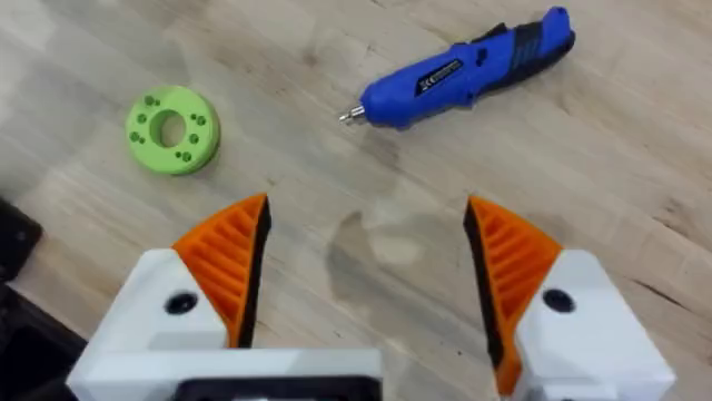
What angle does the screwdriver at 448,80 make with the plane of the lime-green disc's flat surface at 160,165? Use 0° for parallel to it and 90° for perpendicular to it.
1°
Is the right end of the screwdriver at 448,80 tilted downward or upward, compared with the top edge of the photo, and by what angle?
up by 21°
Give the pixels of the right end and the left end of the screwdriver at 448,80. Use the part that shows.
573,30 and 340,122
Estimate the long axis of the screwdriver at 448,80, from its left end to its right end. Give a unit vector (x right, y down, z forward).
[0.93, -0.36, -0.05]
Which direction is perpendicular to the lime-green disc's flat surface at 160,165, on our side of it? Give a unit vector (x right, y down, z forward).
[-0.08, -0.01, -1.00]
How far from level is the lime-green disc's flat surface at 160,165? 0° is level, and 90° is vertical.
0°
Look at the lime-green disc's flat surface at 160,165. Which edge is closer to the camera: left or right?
right
